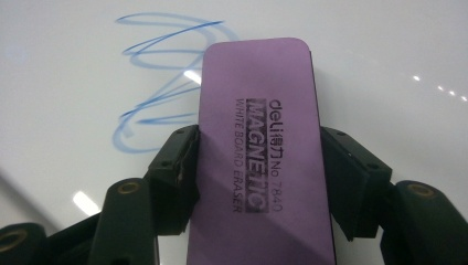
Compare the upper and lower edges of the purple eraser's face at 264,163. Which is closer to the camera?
lower

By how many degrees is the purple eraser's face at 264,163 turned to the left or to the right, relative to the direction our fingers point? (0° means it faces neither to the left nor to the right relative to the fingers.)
left by 9°

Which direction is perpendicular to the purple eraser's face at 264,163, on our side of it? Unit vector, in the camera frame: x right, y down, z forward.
(-0.12, -0.32, -0.94)

